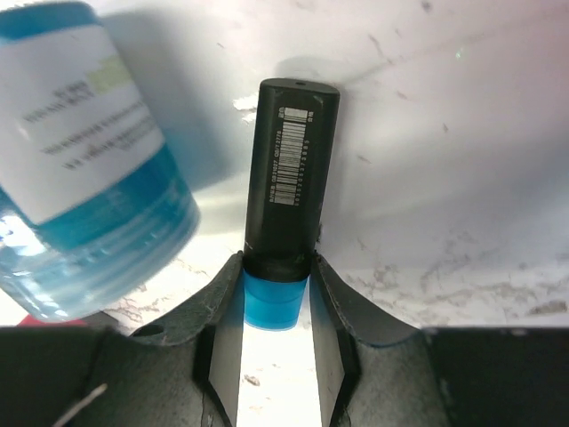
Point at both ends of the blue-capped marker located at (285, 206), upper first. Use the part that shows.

(303, 80) and (268, 329)

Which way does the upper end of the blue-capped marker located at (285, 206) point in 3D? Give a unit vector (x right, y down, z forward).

(0.12, -0.87, -0.48)

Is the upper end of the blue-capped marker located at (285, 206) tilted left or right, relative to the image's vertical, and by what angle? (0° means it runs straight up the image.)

8 degrees right

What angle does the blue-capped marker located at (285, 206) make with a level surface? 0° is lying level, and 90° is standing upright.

7 degrees

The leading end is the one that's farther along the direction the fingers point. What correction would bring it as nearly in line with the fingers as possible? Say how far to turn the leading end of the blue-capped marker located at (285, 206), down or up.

turn it 70 degrees down

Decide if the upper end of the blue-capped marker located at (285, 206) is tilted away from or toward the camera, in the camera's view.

toward

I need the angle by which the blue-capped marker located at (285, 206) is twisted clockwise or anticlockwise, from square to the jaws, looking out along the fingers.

8 degrees clockwise

